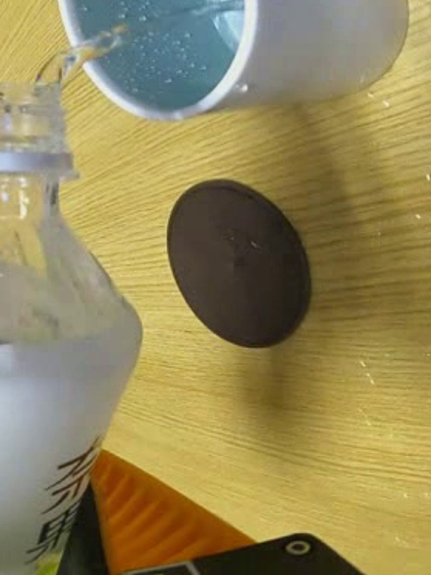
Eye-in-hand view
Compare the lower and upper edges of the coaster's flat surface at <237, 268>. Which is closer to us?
upper

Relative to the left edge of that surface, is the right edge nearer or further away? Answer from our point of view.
nearer

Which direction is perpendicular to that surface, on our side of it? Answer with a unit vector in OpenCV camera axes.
(-0.61, 0.39, -0.69)

